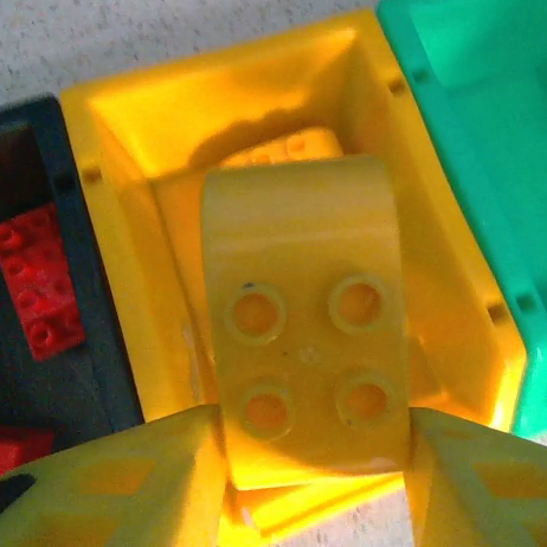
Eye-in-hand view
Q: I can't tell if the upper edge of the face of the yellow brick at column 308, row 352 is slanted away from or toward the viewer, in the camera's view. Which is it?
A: toward
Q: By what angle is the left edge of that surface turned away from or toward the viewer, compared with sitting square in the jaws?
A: 2° toward
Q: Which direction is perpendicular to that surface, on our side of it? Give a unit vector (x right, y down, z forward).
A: x=-0.06, y=0.18, z=-0.98
